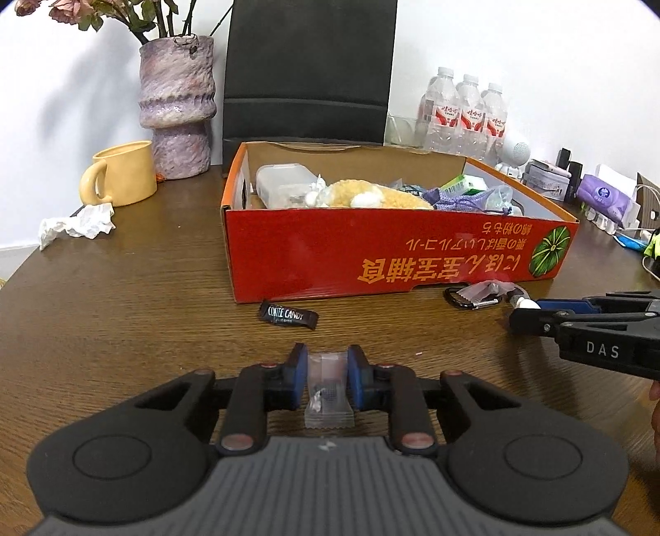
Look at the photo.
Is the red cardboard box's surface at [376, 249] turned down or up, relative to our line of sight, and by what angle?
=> 35° down
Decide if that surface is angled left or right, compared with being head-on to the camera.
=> Right
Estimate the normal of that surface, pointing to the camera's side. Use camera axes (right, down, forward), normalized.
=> x=0.20, y=0.59, z=-0.78
